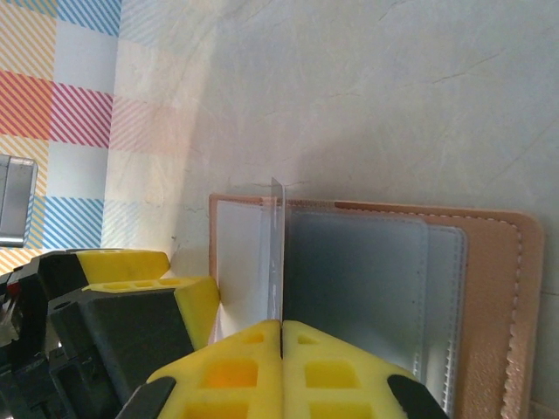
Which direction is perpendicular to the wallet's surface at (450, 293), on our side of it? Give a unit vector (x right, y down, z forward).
x=-0.76, y=-0.05, z=-0.65
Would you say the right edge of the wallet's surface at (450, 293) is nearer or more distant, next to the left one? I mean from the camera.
Nearer
